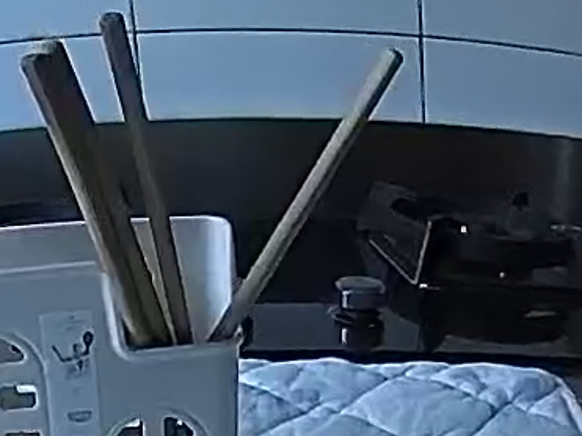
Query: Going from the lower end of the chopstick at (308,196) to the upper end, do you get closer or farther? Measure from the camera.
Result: Closer
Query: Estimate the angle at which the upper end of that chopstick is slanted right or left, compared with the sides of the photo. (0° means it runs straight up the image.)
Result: 31 degrees right
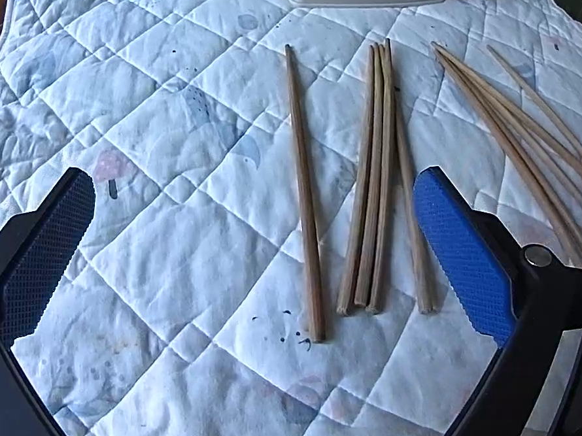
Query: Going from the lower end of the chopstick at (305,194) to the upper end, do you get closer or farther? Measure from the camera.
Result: Farther
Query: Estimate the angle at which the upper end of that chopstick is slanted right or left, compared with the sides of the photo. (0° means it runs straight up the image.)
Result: 6 degrees left
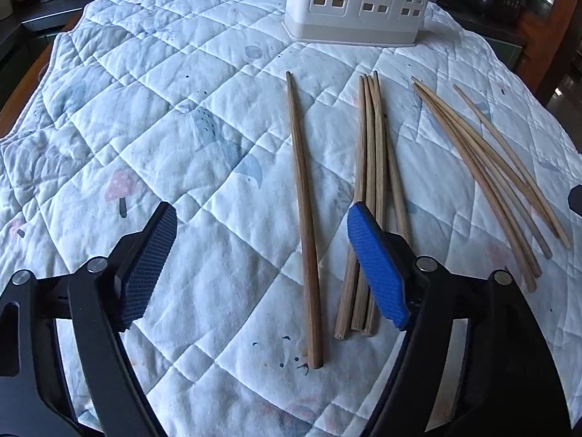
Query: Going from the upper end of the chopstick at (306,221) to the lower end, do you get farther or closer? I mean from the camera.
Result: Closer
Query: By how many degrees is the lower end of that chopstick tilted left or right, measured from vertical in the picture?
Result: 5 degrees right
